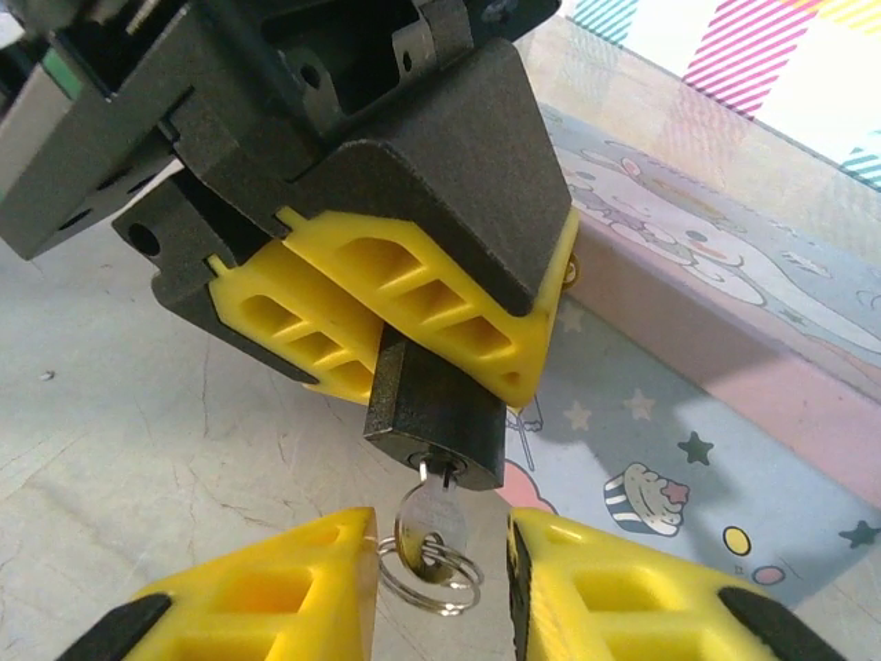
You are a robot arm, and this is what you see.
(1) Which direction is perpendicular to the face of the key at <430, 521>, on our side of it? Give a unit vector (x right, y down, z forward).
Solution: (0.51, -0.27, -0.82)
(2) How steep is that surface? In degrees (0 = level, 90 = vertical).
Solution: 33 deg
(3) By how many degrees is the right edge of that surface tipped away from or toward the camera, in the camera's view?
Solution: away by 30 deg
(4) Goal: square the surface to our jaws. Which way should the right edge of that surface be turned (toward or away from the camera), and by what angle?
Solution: turn it toward the camera by 31 deg
